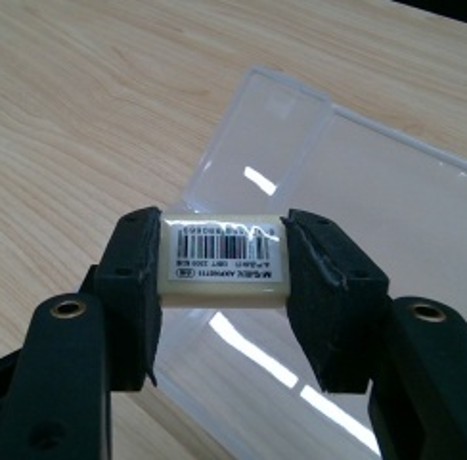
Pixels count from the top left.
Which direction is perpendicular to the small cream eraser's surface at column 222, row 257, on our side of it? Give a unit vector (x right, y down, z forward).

(0.10, -0.45, -0.89)

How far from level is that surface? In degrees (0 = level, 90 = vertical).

12 degrees.

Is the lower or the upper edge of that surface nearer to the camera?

Lower.

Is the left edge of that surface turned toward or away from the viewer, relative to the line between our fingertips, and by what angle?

0 degrees.

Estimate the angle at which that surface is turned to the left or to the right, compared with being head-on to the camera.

5 degrees right.

